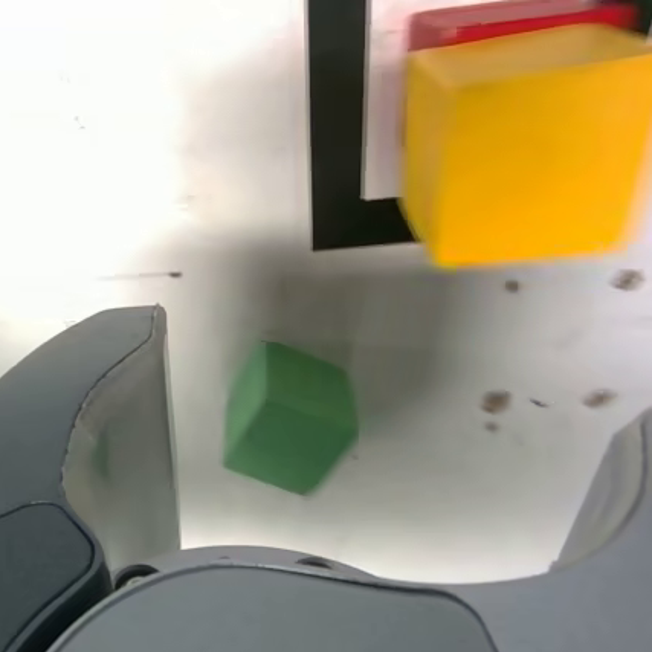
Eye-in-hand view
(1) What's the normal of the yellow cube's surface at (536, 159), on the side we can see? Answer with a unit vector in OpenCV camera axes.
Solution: [0.08, 0.52, -0.85]
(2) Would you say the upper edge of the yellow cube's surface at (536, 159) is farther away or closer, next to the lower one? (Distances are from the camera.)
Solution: closer
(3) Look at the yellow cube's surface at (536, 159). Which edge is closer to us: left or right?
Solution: left
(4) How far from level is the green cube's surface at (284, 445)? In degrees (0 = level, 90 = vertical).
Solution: 2 degrees
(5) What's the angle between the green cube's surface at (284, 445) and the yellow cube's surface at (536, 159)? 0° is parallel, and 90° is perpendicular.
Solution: 1 degree
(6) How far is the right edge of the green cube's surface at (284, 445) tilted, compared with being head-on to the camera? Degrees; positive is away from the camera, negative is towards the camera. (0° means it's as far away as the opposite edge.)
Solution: 1
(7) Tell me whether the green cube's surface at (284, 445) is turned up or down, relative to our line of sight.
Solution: down
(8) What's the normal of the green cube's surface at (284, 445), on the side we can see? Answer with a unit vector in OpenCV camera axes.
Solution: [0.08, 0.51, -0.86]
